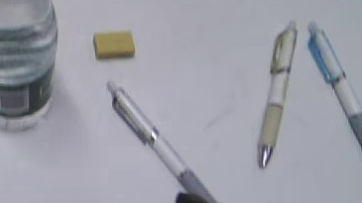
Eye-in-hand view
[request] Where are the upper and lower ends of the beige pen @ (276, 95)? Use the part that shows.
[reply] (290, 20) and (263, 168)
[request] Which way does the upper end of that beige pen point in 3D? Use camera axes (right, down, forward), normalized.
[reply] [0.23, -0.81, 0.54]
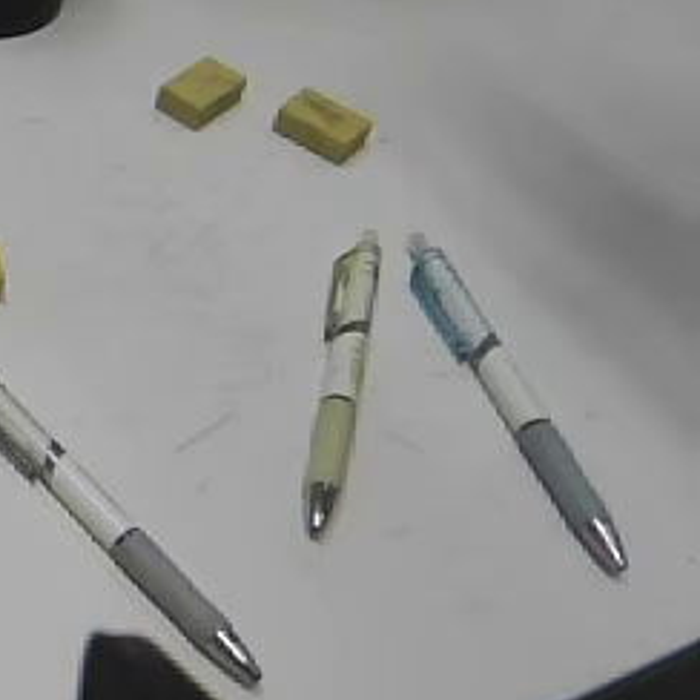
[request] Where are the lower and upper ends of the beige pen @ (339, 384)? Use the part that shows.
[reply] (317, 538) and (363, 229)
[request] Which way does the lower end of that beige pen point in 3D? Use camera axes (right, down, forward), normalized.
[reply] [-0.09, 0.65, -0.76]
